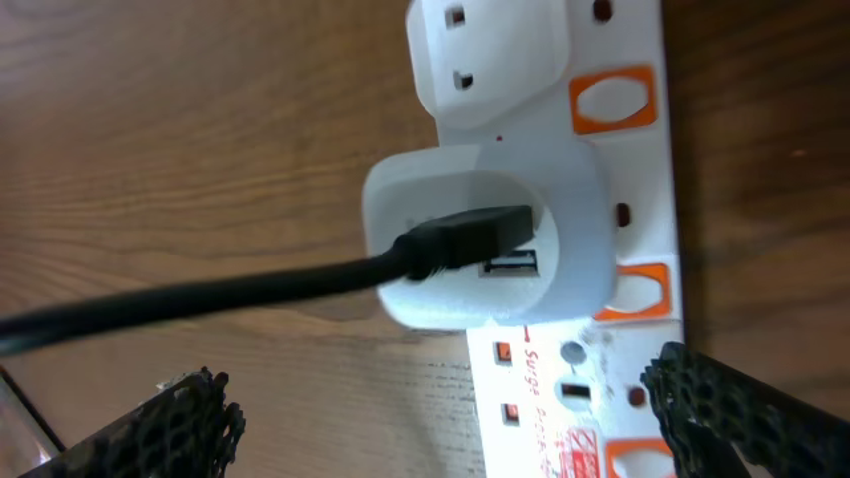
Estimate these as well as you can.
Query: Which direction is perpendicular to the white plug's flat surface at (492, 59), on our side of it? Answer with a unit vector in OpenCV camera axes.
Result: [-0.46, 0.22, -0.86]
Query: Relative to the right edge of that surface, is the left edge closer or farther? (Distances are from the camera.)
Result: farther
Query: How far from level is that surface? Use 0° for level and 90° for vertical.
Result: 1°
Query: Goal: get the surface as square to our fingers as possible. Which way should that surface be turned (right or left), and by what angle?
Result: turn it 28° right
